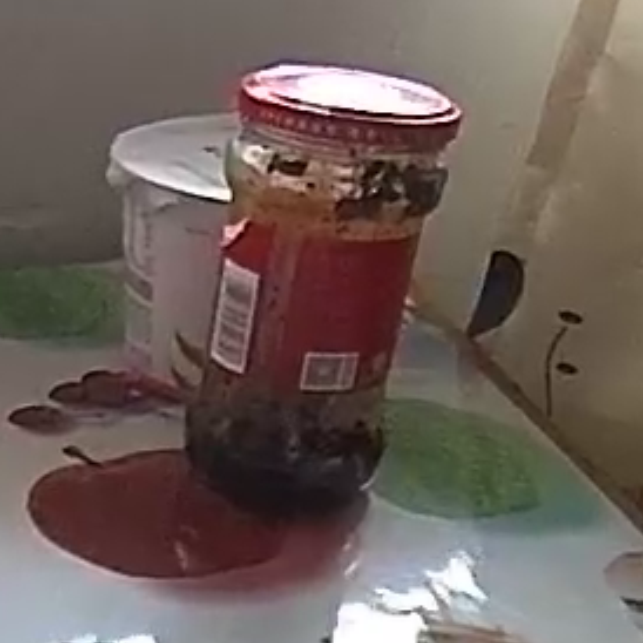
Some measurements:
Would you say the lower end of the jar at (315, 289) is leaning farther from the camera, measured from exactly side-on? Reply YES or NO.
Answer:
YES
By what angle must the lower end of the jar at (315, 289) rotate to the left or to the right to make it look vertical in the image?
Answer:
turn it right by 11 degrees
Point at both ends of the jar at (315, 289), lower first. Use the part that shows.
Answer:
(275, 512) and (362, 70)
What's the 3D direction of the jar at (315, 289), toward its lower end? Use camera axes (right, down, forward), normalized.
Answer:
(-0.15, 0.92, 0.35)
